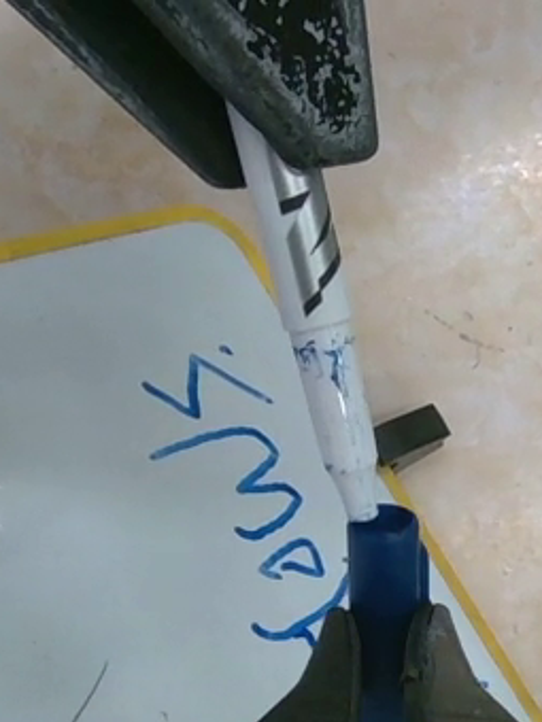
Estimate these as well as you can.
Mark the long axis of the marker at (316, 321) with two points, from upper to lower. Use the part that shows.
(259, 103) and (368, 519)
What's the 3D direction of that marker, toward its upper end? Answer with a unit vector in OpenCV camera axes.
[-0.26, -0.95, -0.19]
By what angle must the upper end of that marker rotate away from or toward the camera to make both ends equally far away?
turn it away from the camera by 10 deg
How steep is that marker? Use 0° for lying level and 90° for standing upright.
19 deg
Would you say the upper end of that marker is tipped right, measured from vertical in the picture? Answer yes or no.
no
